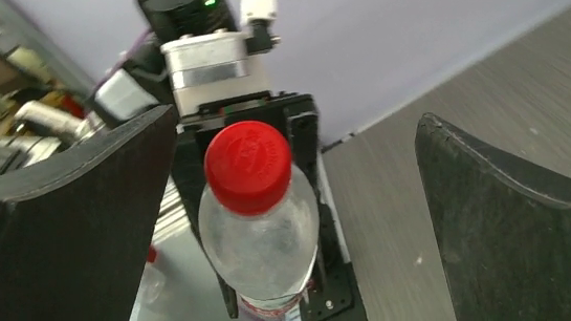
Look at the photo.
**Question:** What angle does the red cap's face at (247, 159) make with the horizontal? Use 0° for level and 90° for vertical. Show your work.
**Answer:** Normal (right, down, forward): x=-0.03, y=-0.37, z=-0.93
Up: x=-0.54, y=-0.61, z=-0.58
Result: 39 degrees

